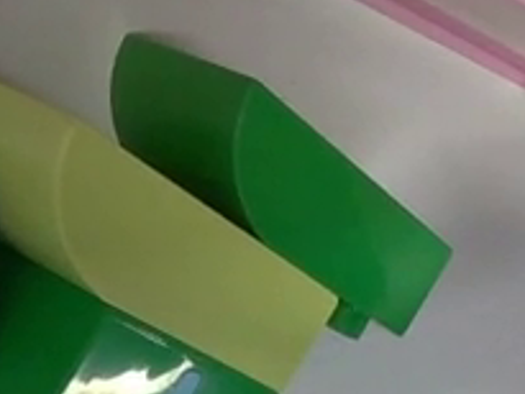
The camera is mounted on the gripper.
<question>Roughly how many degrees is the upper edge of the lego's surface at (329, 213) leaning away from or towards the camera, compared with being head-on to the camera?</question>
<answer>16° towards</answer>
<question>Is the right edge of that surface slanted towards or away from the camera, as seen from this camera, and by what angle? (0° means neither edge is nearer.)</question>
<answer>37° away</answer>
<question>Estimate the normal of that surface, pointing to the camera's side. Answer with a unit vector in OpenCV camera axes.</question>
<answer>[0.54, 0.21, -0.81]</answer>
